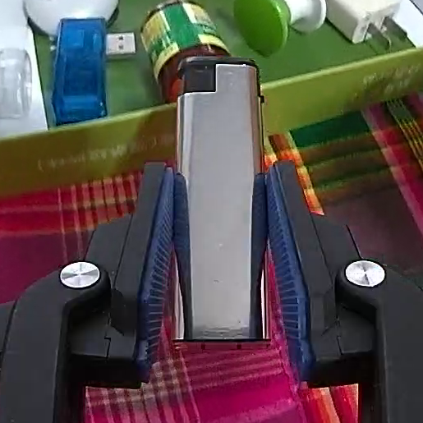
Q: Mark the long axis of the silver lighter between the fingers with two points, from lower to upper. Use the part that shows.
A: (221, 342) and (223, 56)
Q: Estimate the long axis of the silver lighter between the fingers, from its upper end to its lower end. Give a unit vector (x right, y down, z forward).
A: [-0.02, 0.97, -0.26]
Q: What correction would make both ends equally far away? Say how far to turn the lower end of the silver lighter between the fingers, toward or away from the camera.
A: Turn it 18° away from the camera
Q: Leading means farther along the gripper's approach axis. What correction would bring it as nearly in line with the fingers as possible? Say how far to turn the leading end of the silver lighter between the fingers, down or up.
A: Turn it 41° down
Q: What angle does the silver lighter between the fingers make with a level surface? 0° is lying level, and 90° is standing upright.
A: 12°
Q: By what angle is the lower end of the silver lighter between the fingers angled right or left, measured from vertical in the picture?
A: 0°
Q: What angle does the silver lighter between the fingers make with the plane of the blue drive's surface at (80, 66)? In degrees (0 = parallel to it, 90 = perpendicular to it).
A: 11°
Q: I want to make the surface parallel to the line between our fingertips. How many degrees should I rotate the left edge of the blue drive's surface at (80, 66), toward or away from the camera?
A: Turn it 6° away from the camera
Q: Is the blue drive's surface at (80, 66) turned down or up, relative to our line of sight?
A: Up
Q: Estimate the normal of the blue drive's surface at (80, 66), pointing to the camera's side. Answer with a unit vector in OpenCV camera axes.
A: [0.12, -0.44, -0.89]
